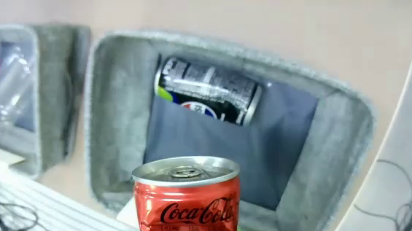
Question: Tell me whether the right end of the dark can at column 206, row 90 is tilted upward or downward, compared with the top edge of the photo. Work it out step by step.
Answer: Ends: right column 256, row 108; left column 155, row 74
Result: Downward

